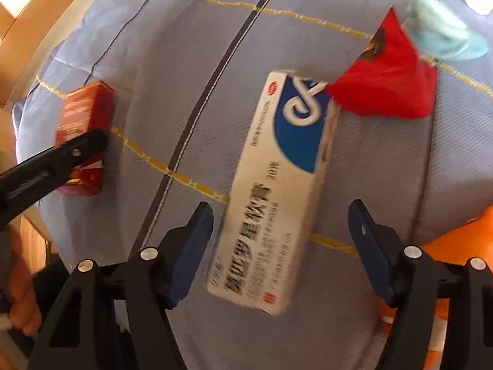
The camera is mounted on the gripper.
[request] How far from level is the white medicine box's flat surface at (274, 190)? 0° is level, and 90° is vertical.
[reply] 8°
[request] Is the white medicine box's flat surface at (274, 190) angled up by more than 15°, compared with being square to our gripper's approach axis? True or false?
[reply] true
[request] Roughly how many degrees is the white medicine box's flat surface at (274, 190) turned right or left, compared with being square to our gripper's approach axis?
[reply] 7° left
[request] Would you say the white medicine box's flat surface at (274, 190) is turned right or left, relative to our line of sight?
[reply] left
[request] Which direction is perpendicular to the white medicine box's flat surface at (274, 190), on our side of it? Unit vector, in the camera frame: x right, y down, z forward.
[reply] (-0.26, 0.00, -0.97)
